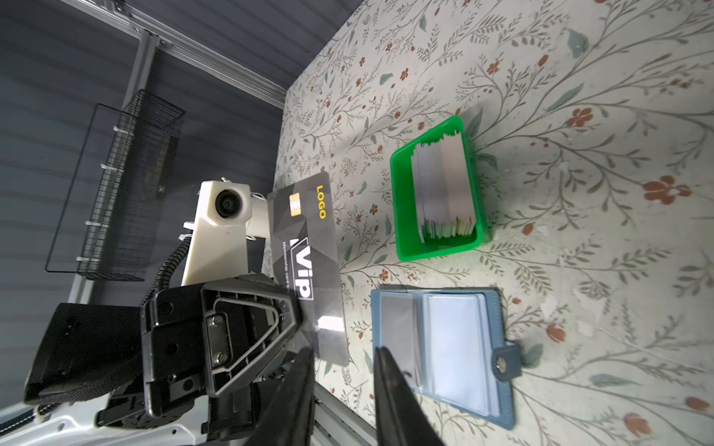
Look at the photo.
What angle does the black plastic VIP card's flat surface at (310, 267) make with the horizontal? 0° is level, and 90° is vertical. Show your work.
Normal (right, down, forward): (-0.62, 0.02, -0.78)
Up: (-0.76, -0.17, -0.62)
Result: 17°.
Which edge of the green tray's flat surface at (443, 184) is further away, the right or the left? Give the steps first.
Normal (right, down, forward): (-0.76, -0.17, -0.63)
Result: Left.
